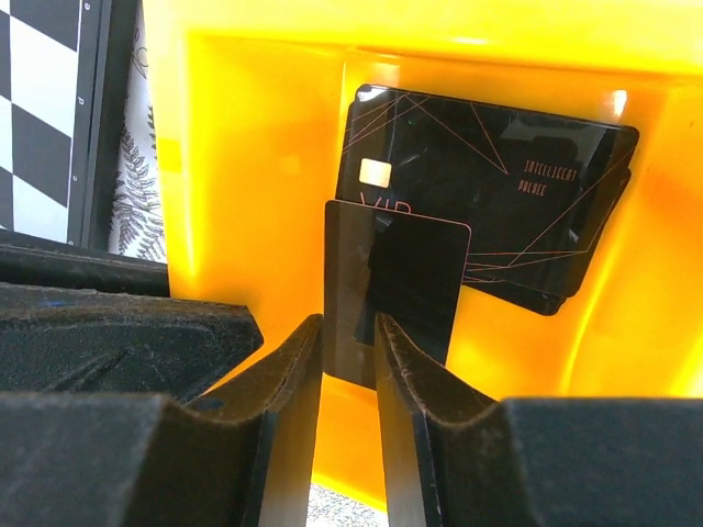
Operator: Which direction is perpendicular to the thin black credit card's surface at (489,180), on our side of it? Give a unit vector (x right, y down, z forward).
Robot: [-0.34, 0.40, -0.85]
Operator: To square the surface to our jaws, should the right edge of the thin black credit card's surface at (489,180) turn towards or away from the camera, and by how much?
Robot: turn it away from the camera by 20°
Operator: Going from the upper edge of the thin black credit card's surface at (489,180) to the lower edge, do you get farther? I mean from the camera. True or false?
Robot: true
